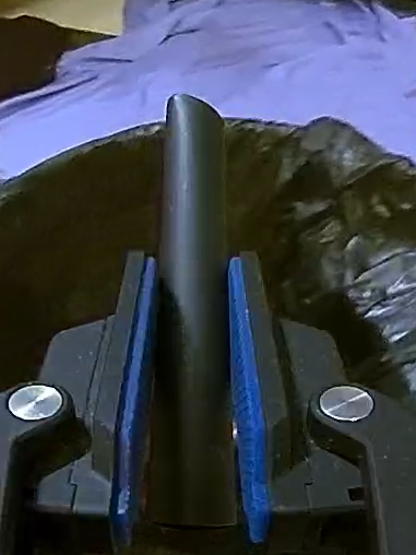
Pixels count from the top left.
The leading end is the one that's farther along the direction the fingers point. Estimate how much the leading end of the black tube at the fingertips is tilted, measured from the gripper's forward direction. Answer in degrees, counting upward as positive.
32
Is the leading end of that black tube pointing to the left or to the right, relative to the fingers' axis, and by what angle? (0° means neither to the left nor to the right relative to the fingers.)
0 deg
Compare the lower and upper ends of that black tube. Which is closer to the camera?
the lower end
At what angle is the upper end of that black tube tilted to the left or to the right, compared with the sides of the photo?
0 deg
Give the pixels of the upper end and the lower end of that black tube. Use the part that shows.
(196, 95) and (192, 527)
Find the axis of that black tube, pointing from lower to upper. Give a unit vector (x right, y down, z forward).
[0.00, -0.87, 0.48]
